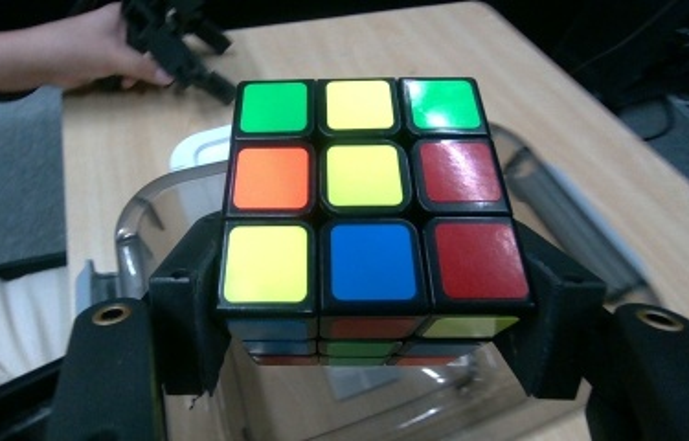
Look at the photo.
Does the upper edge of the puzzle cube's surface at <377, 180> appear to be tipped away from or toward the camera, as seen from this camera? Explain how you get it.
Normal (right, down, forward): x=0.05, y=-0.44, z=-0.90
Result: Away
